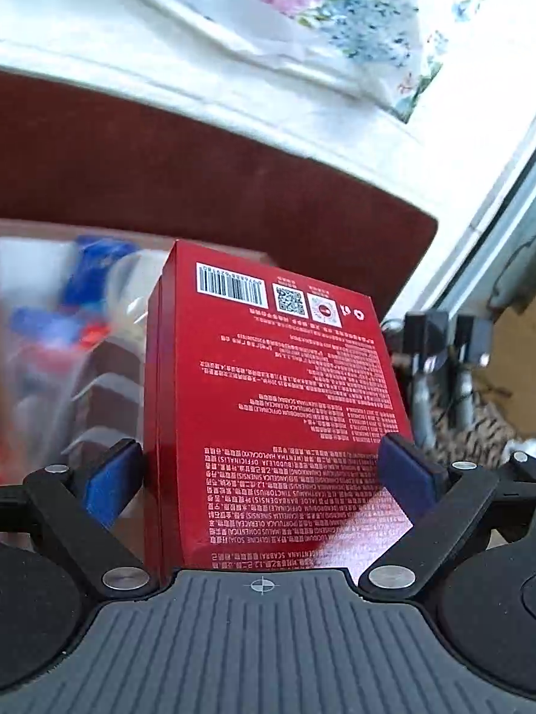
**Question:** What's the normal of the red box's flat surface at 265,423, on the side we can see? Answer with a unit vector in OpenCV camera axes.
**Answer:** [0.45, -0.50, -0.73]

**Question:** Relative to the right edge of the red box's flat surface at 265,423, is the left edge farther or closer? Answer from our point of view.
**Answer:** Closer.

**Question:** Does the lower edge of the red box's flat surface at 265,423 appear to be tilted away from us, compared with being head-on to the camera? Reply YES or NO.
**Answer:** NO

